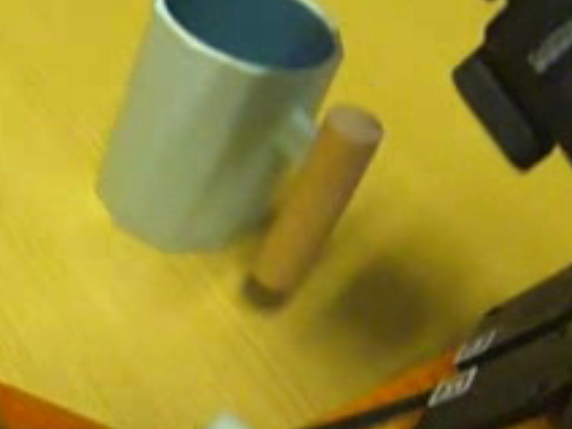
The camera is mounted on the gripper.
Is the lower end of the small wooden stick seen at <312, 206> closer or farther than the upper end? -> farther
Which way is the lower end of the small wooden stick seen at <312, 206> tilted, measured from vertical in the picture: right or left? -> left
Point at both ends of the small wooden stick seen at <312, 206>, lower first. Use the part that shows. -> <257, 302> and <360, 108>
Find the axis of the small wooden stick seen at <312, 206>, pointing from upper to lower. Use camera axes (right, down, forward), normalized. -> x=-0.34, y=0.72, z=0.61
